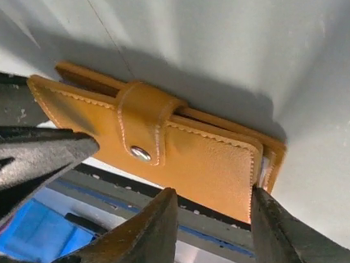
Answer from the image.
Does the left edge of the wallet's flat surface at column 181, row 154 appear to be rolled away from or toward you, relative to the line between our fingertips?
away from me

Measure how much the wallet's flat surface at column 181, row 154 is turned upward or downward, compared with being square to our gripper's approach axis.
9 degrees downward

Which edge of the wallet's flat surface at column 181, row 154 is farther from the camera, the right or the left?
the left edge

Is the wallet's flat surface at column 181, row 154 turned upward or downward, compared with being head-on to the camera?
downward

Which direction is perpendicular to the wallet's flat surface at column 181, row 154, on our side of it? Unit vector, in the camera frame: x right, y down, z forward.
[-0.44, 0.77, -0.46]

